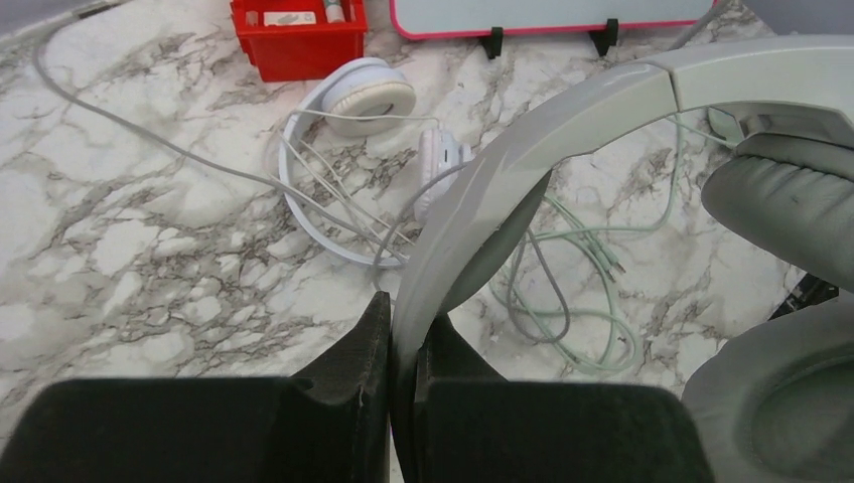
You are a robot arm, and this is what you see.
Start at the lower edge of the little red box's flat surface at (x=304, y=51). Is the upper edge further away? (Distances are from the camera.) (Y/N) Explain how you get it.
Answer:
Normal (right, down, forward): [0.20, 0.94, -0.27]
Result: N
